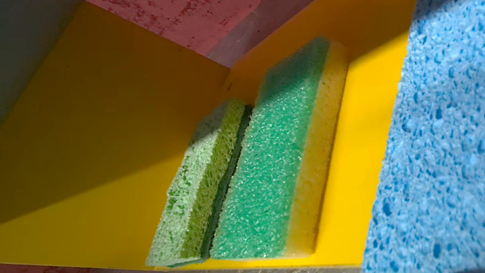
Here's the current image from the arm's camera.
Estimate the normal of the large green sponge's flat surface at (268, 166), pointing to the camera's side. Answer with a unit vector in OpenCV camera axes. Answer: (-0.89, -0.33, -0.32)
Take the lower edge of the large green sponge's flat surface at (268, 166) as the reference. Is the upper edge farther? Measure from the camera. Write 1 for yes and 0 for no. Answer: 1
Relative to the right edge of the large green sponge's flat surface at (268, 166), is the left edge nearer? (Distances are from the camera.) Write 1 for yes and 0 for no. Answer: 0
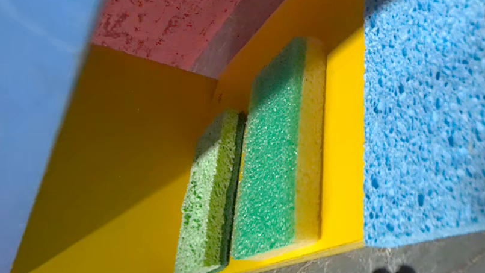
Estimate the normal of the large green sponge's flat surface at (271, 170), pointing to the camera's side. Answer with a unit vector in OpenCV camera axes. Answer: (-0.92, -0.19, -0.33)
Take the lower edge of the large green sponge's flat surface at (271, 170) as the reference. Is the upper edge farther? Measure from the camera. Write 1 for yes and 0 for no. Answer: 1
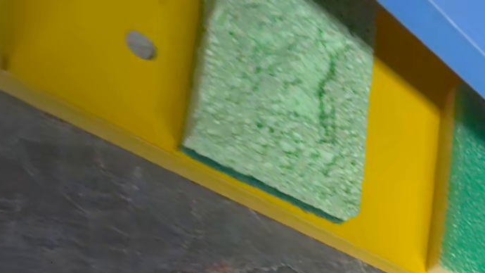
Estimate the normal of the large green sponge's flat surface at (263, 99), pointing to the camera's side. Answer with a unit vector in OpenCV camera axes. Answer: (0.32, -0.46, -0.83)
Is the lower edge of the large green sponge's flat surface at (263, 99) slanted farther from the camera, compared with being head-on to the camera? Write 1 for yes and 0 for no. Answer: 0
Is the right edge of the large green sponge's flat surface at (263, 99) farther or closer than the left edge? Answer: farther
